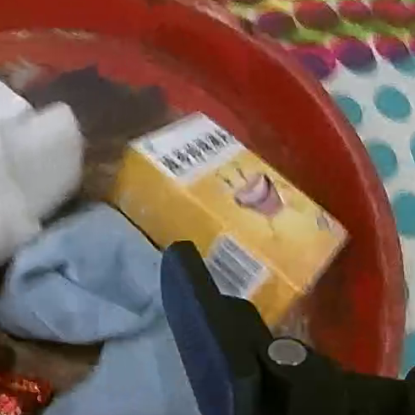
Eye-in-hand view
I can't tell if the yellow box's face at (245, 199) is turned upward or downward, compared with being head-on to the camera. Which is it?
up

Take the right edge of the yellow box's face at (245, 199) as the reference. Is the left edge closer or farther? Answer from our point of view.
closer

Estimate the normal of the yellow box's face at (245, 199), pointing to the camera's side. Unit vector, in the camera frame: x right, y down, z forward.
x=0.40, y=-0.67, z=-0.63

